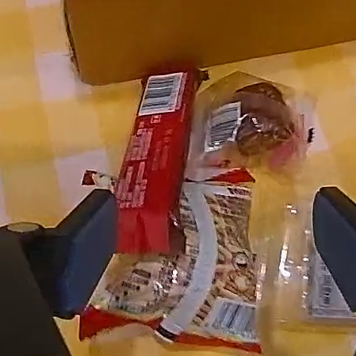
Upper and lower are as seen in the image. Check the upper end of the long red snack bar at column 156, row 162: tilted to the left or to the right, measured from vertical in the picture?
To the right.
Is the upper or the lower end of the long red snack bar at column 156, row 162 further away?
The upper end.
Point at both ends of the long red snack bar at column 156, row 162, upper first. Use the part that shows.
column 170, row 67 and column 142, row 256
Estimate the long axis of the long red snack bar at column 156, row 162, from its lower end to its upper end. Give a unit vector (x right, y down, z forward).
(0.07, -0.71, 0.70)
